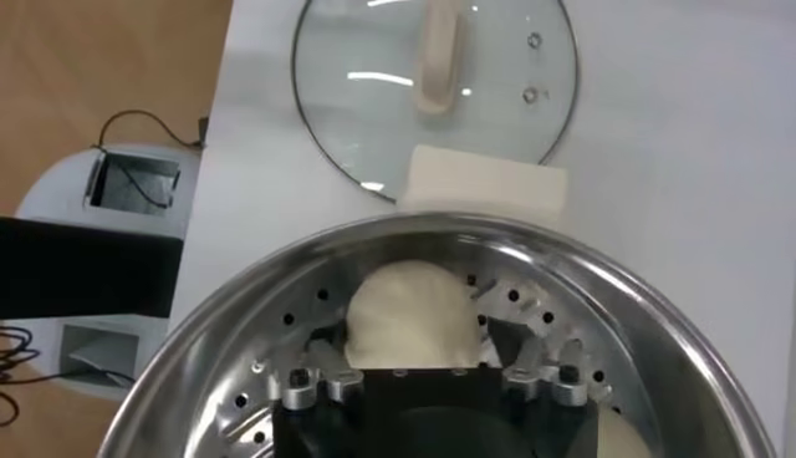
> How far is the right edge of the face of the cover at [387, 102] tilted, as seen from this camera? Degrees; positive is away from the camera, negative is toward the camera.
-3
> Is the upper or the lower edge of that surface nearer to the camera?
The lower edge.
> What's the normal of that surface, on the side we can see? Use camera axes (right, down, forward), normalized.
[-0.03, -0.09, -1.00]
